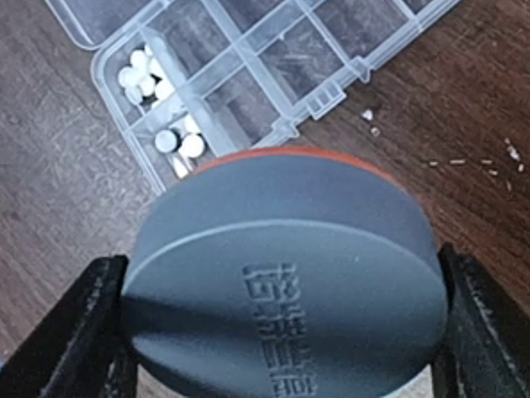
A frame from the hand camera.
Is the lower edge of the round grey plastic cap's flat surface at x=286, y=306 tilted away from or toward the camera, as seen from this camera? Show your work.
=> Normal (right, down, forward): x=-0.02, y=0.59, z=-0.81
Result: away
